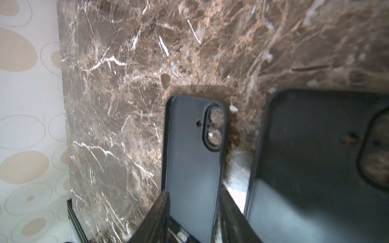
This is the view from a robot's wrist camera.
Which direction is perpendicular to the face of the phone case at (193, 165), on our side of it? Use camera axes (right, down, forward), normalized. [-0.59, 0.10, -0.80]
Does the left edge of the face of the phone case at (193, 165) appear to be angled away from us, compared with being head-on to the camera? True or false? True
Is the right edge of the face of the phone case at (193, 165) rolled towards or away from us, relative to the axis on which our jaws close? Towards
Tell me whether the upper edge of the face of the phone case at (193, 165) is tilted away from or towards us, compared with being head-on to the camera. Towards
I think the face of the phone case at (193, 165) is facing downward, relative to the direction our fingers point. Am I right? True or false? False
